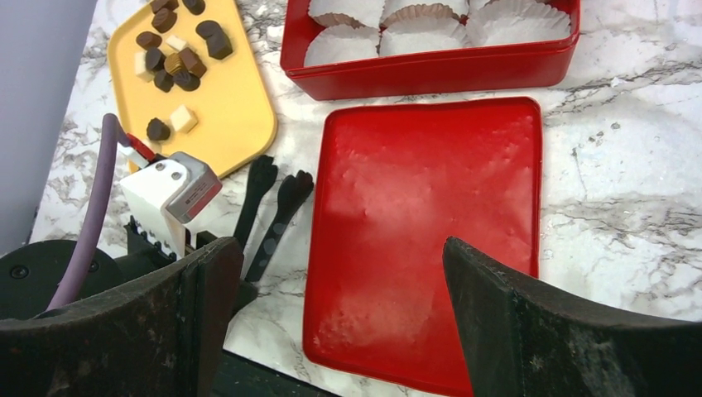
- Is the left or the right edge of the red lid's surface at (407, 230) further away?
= left
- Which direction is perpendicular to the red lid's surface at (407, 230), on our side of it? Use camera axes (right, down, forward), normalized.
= x=-0.38, y=-0.16, z=-0.91
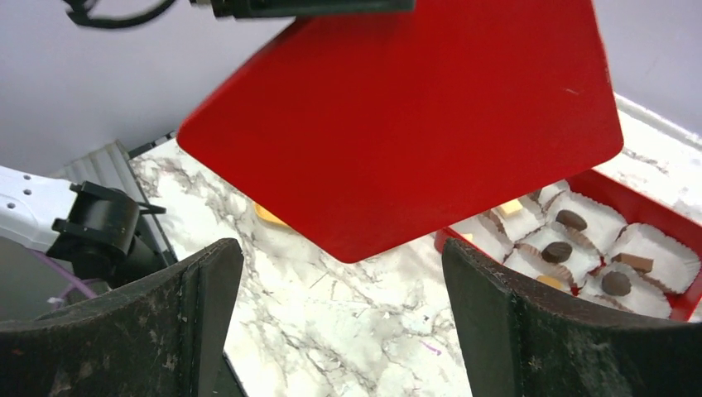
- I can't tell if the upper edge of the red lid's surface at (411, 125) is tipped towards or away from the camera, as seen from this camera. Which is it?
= towards
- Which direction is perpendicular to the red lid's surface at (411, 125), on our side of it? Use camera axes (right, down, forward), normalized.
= x=0.03, y=0.72, z=-0.69
